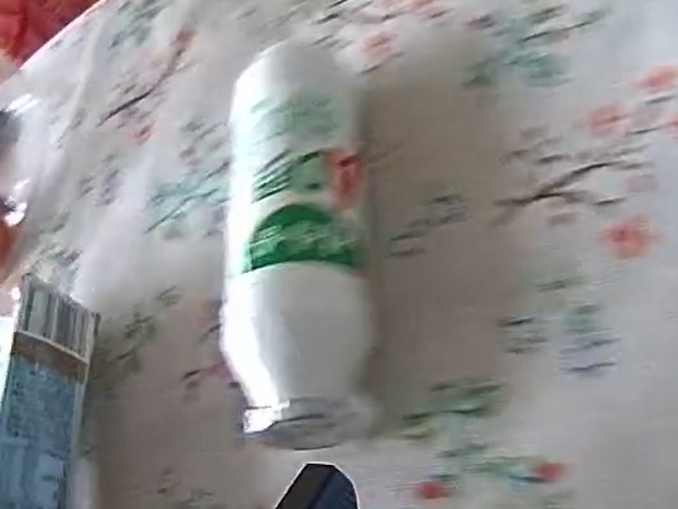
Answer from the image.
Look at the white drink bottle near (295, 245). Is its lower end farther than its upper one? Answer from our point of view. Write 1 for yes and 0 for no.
0

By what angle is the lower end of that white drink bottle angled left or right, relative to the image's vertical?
3° right

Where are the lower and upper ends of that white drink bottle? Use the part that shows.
(314, 448) and (291, 43)

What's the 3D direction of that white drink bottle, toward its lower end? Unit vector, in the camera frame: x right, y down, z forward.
x=0.08, y=0.88, z=-0.46

